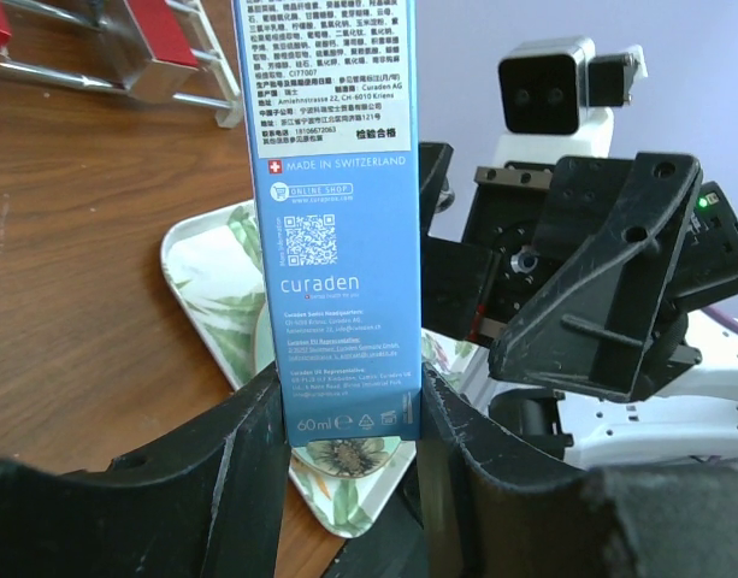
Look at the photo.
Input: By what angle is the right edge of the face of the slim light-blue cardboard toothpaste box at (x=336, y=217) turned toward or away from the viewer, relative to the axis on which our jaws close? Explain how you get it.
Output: Normal (right, down, forward): x=-0.01, y=0.27, z=-0.96
Line between the fingertips: x=1.00, y=0.00, z=-0.01
Result: 0°
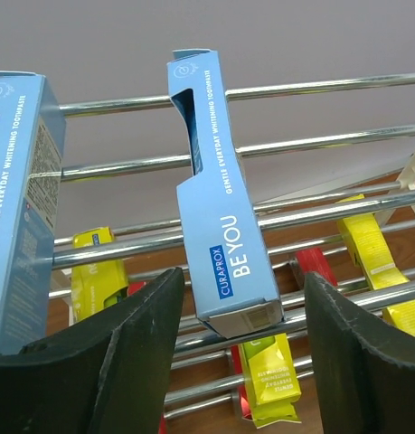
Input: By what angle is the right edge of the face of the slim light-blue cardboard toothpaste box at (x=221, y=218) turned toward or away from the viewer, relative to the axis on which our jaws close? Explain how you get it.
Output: Normal (right, down, forward): x=-0.16, y=-0.51, z=-0.85
Line between the fingertips: x=0.99, y=0.00, z=-0.14
Result: 3° toward the viewer
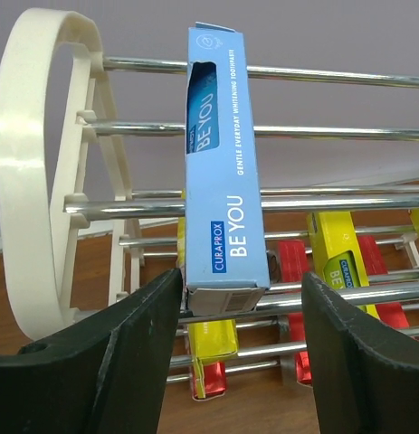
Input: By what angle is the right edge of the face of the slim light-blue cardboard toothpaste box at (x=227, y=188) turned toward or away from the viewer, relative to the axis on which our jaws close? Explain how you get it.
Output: Normal (right, down, forward): x=0.07, y=-0.49, z=-0.87
Line between the fingertips: x=0.99, y=0.00, z=-0.13
Result: 10° away from the viewer
